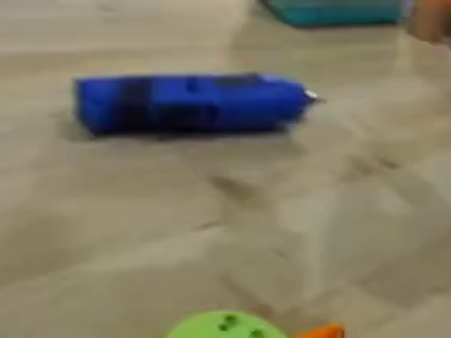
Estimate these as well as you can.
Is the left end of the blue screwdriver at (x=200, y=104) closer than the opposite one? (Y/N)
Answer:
Y
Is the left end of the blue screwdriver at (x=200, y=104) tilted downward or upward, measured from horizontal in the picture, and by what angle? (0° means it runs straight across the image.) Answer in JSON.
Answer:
{"direction": "down", "degrees": 1}
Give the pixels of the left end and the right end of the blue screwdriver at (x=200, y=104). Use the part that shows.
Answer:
(x=75, y=107) and (x=316, y=102)
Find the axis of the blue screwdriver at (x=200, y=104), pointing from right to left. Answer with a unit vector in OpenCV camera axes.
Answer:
x=-0.92, y=0.09, z=-0.39
